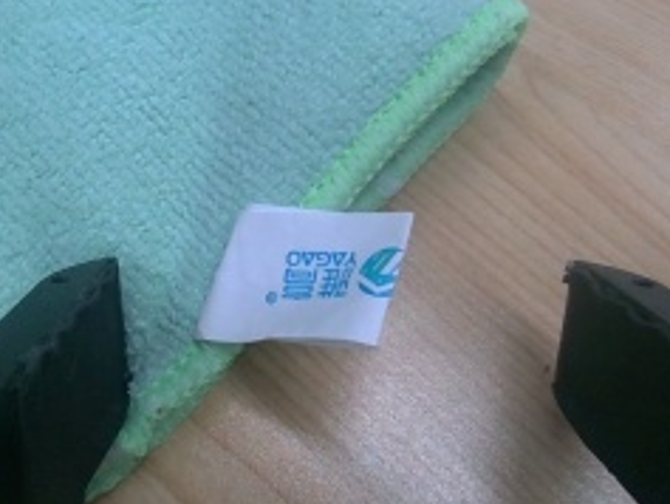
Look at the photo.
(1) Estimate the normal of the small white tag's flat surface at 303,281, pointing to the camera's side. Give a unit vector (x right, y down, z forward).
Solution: x=0.06, y=-0.07, z=-1.00
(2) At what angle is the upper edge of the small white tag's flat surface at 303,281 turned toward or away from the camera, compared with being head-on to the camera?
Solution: 1° away
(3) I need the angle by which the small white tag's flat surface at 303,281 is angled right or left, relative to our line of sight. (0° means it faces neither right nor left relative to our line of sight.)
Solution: 0°
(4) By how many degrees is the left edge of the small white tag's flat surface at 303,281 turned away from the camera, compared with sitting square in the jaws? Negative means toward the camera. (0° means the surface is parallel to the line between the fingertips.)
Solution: 1
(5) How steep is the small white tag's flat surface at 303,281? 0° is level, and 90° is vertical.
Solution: 22°
